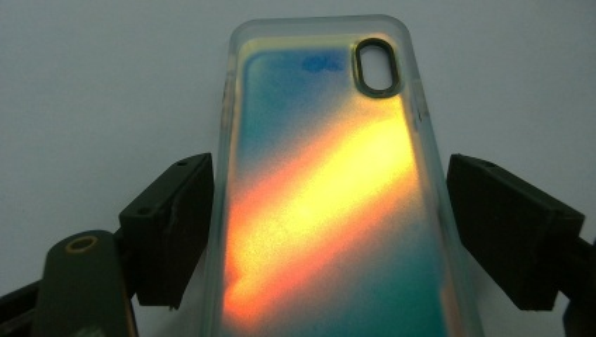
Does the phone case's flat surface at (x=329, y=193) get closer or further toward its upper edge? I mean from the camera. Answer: further
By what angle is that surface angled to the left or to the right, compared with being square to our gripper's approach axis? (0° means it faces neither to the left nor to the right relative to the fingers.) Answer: 1 degree left
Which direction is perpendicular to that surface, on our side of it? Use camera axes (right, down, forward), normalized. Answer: (-0.01, -0.44, -0.90)
